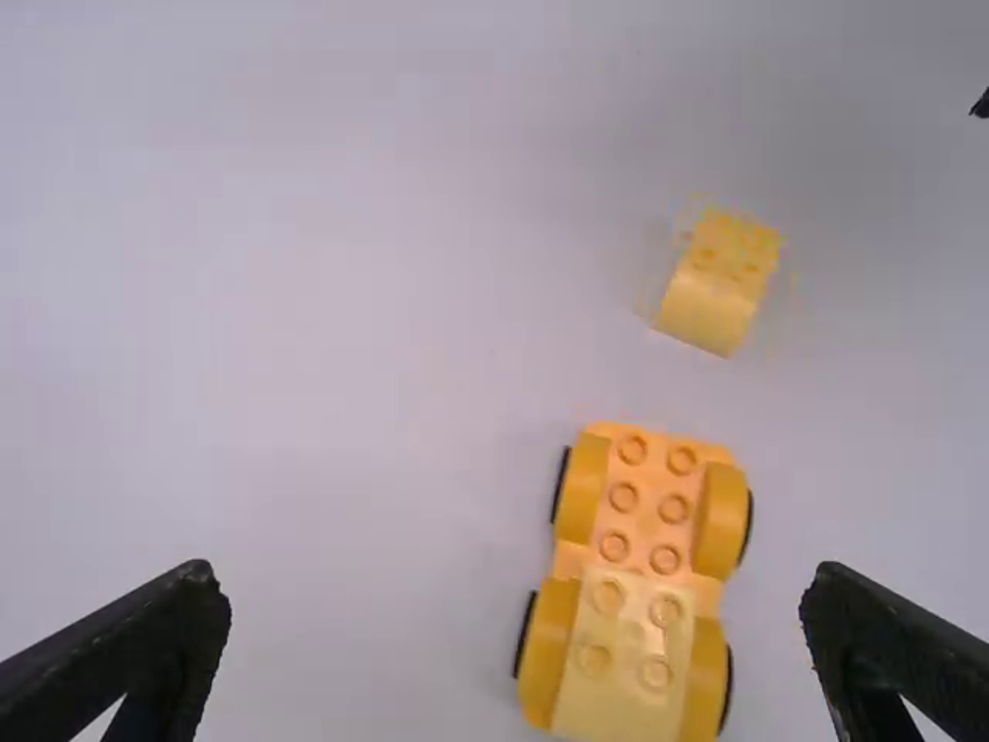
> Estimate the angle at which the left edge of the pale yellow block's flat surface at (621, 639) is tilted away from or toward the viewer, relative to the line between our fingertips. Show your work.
Normal (right, down, forward): [-0.09, -0.35, -0.93]
Line between the fingertips: [1.00, -0.01, -0.03]
Result: 4° away.
